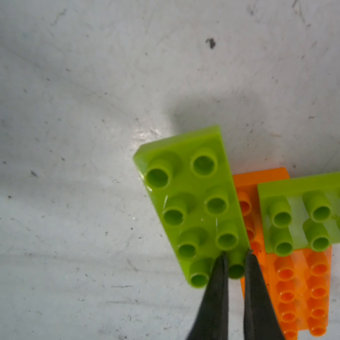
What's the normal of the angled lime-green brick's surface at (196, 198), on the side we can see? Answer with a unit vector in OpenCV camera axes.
x=-0.16, y=0.44, z=-0.88
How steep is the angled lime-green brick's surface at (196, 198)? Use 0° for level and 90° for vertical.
5 degrees
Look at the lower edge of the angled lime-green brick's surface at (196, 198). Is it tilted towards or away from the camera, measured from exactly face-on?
away
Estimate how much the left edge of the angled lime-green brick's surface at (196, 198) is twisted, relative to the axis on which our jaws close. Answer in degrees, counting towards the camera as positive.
7
